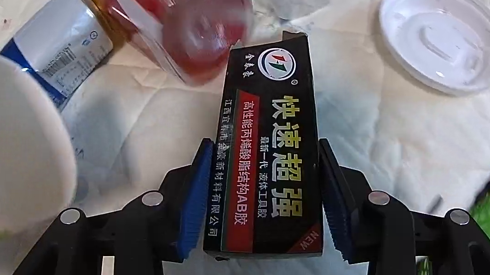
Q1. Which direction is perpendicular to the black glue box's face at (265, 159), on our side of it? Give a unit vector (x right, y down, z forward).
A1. x=-0.12, y=-0.40, z=-0.91

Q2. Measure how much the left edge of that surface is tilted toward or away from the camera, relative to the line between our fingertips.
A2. Away by 4 degrees

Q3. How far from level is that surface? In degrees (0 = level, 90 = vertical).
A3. 4 degrees

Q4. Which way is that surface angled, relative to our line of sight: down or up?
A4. Up

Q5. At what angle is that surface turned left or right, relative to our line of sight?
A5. Left by 4 degrees

